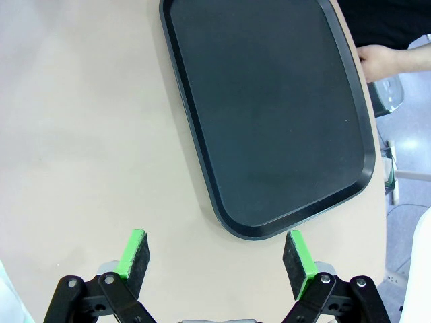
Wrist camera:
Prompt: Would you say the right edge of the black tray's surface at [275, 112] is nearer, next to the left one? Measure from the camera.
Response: Nope.

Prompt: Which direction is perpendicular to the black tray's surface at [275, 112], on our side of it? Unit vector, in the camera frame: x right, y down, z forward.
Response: x=0.24, y=0.04, z=-0.97

